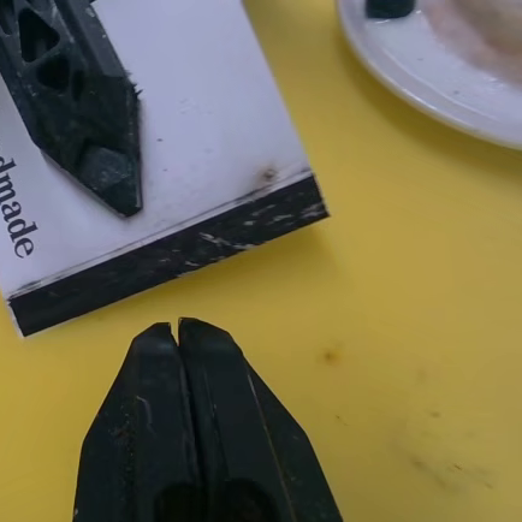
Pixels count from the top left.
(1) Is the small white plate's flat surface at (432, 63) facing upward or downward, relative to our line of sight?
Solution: Up
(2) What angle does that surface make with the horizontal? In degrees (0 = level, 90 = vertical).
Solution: 12°
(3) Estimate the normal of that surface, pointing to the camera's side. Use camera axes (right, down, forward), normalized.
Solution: (-0.07, -0.39, -0.92)
